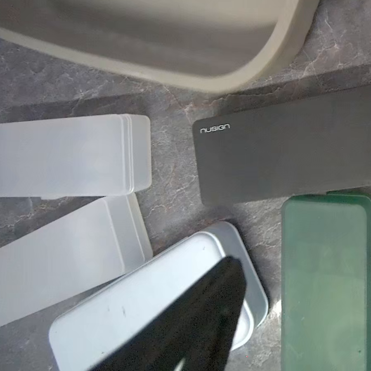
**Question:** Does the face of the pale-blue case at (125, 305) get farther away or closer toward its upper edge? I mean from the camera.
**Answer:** Closer.

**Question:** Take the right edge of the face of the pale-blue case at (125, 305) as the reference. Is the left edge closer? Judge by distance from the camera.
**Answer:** No.

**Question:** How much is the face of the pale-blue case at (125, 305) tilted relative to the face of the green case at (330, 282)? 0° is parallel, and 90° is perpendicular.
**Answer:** 4°.

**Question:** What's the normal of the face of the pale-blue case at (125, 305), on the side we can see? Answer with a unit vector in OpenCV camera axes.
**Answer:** [-0.70, 0.18, -0.69]

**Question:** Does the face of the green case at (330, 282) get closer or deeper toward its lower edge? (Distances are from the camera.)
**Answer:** Deeper.

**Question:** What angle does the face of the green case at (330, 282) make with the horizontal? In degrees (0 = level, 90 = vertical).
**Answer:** 1°.

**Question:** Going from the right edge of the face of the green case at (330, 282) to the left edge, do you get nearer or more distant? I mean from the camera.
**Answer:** More distant.

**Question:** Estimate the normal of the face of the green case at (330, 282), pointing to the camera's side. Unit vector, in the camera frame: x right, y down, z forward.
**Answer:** [-0.68, 0.13, -0.72]

